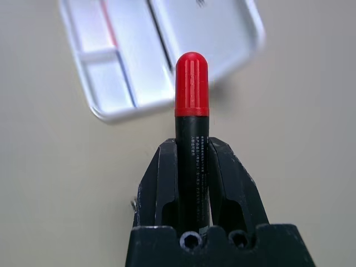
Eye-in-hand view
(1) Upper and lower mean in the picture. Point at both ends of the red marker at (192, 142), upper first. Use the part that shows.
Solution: (192, 52) and (193, 234)
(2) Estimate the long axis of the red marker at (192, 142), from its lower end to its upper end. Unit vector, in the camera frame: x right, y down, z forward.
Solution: (0.00, -1.00, 0.09)
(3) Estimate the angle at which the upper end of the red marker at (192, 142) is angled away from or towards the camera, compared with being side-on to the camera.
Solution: 3° away
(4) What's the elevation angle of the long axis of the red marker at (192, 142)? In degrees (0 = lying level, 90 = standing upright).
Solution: 6°
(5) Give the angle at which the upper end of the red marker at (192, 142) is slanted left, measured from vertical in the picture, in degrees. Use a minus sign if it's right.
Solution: 0
